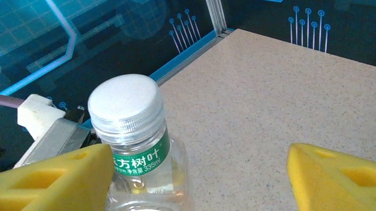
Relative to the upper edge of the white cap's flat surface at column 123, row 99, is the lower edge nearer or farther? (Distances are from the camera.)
nearer

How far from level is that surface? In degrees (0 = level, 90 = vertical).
14 deg

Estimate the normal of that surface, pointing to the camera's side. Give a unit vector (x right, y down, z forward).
[-0.06, -0.71, -0.70]

